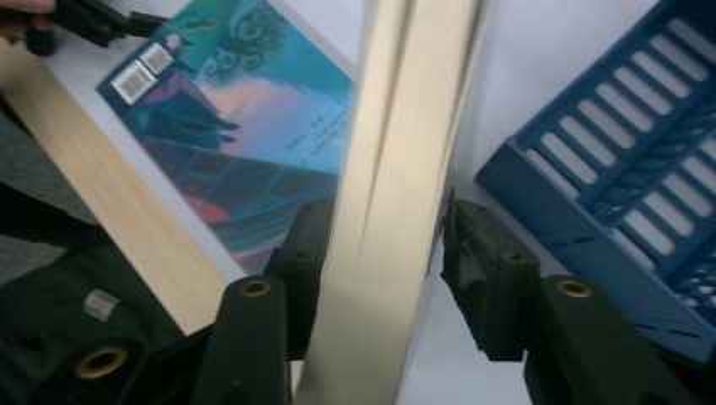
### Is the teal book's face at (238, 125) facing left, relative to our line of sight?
yes

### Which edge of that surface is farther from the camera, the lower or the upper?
the upper edge

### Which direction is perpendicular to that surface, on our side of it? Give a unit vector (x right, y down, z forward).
[-0.10, -0.17, -0.98]

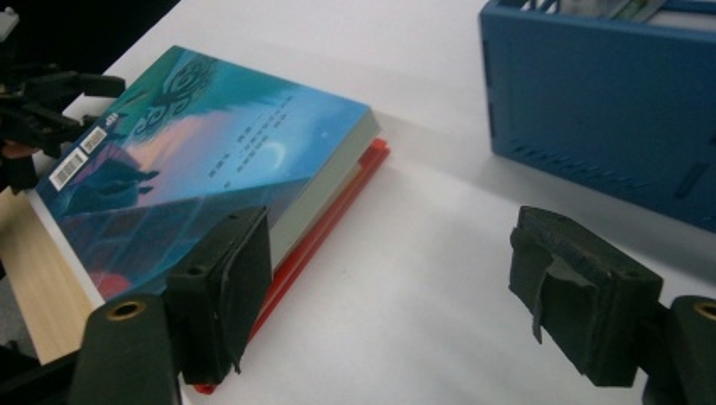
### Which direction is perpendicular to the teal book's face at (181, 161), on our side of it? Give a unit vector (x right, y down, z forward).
[-0.37, -0.47, -0.80]

